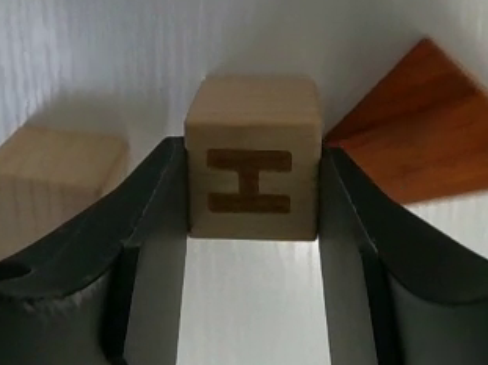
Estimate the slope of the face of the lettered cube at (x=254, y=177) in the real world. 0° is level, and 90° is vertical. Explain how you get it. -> Normal (right, down, forward): x=-0.03, y=0.46, z=-0.89
Up: x=-0.04, y=0.46, z=-0.89
Result: 1 degree
